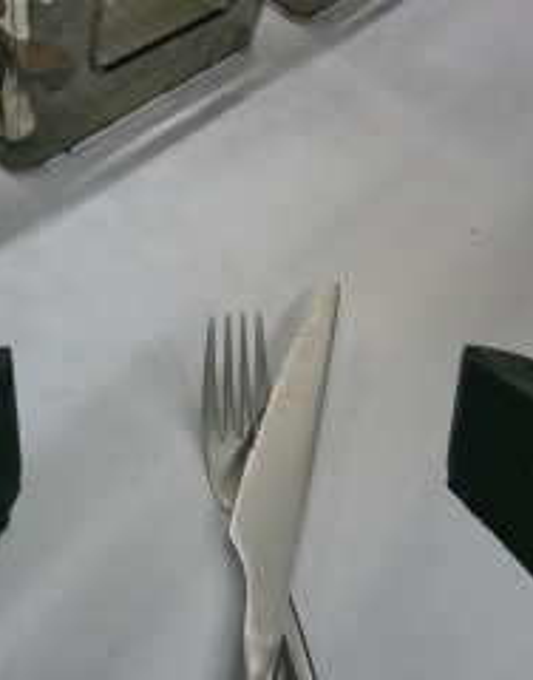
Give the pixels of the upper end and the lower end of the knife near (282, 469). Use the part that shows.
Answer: (321, 282) and (238, 674)
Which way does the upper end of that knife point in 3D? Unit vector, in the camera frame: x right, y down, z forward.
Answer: x=0.20, y=-0.80, z=0.57
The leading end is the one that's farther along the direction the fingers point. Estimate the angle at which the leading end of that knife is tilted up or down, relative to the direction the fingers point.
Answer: 38 degrees up.
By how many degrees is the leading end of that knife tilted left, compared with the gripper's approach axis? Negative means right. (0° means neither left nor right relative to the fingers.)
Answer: -19
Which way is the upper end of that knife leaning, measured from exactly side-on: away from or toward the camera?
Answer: Away from the camera.
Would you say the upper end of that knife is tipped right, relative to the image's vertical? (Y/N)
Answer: Y
